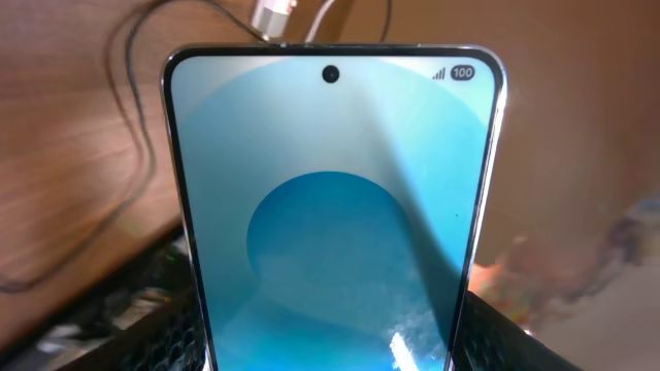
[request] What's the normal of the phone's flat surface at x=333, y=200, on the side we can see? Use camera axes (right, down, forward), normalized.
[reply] [-0.01, 0.33, -0.94]
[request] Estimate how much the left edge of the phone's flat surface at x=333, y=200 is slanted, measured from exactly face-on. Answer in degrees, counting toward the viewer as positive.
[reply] 0
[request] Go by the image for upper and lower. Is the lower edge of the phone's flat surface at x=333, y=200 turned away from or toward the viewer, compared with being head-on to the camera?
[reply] Away from the viewer
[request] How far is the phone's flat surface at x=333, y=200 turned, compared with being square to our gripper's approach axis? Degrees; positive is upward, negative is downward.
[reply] 6
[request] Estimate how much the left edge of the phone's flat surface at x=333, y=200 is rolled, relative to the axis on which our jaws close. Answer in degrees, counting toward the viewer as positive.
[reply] -1
